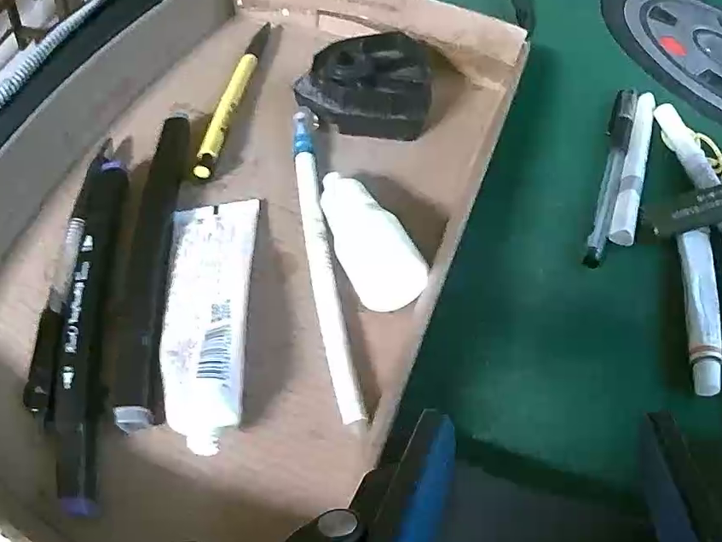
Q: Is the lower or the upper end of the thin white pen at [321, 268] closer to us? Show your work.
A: Ends: upper [299, 111]; lower [355, 423]
Axis, lower to upper (right, down, forward): x=-0.20, y=-0.84, z=0.51
Result: Lower
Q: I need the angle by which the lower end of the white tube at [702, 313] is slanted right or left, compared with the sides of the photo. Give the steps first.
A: Ends: lower [711, 396]; upper [691, 229]
Result: 7 deg right
